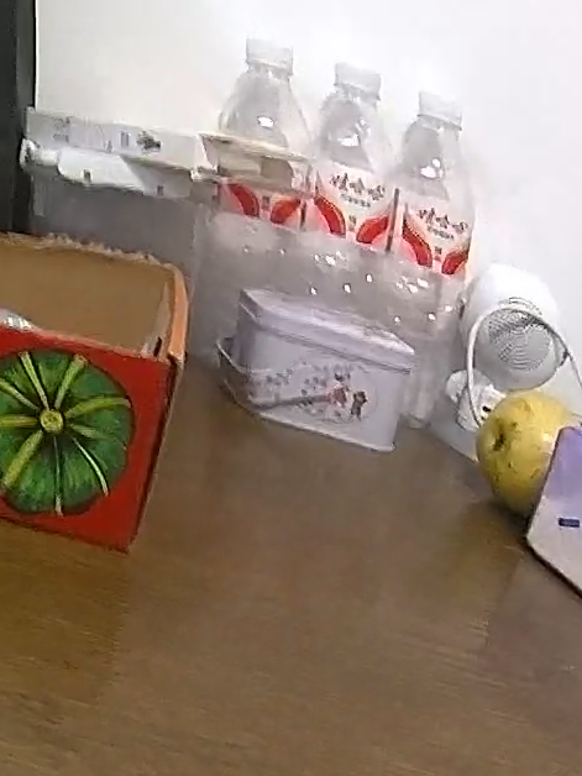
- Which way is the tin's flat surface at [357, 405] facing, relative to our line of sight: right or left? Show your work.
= Normal (right, down, forward): [0.25, 0.22, -0.94]
Result: Right.
